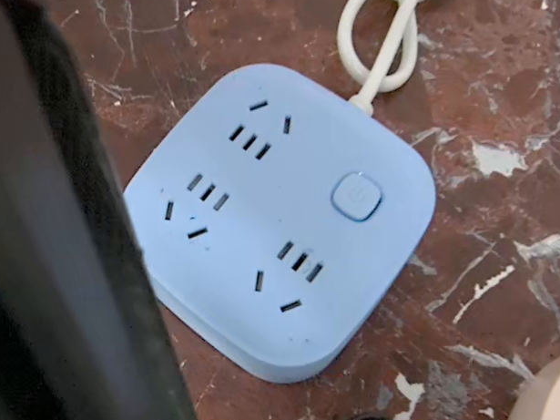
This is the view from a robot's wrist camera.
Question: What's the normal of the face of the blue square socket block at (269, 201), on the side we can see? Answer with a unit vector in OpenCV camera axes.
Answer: x=0.05, y=-0.45, z=-0.89

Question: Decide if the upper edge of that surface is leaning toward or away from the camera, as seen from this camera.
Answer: Away.

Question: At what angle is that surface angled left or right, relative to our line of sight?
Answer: 3° right.

